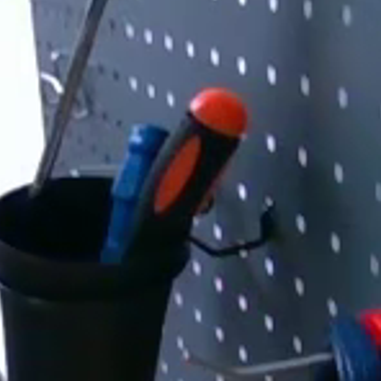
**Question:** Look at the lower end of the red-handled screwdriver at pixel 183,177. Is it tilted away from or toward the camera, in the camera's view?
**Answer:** Away.

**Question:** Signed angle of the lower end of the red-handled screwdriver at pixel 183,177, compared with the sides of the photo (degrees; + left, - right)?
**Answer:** 29

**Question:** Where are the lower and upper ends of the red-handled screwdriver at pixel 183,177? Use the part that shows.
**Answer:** 138,258 and 231,91

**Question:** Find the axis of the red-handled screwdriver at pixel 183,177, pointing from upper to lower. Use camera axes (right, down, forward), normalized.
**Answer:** (-0.47, 0.85, 0.24)

